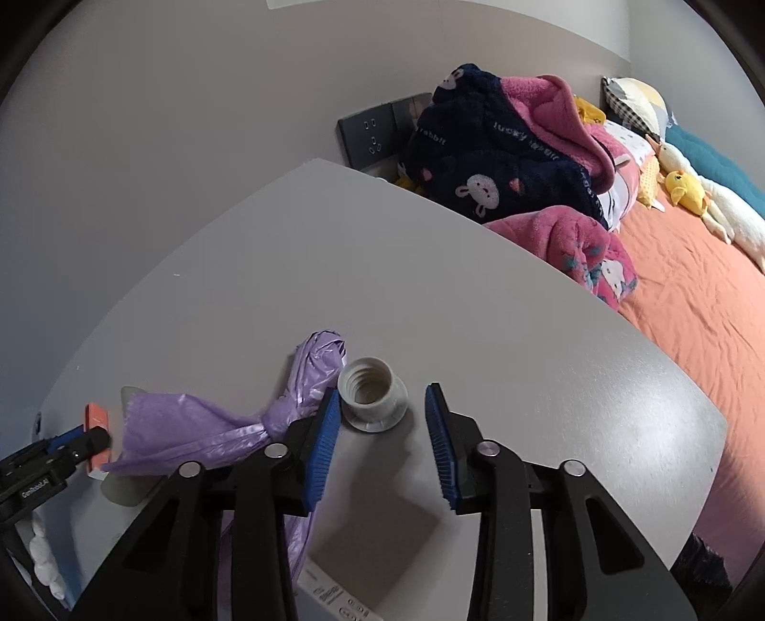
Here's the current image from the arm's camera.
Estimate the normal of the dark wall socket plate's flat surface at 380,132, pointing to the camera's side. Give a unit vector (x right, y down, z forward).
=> [0.58, 0.54, -0.61]
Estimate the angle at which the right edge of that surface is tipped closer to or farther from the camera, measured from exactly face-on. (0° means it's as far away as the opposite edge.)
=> Farther from the camera by 35 degrees.
